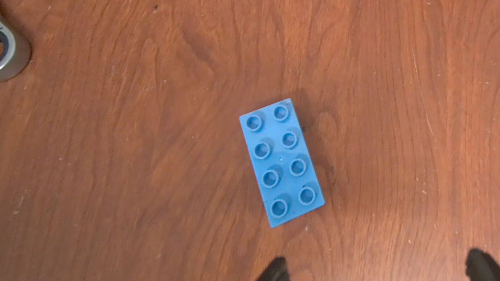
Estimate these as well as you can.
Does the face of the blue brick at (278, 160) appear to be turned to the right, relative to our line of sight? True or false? False.
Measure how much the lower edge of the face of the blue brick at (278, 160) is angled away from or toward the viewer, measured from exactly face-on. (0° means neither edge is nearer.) 3° toward.
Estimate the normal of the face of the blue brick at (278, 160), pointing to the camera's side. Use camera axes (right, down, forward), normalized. (-0.25, -0.11, -0.96)
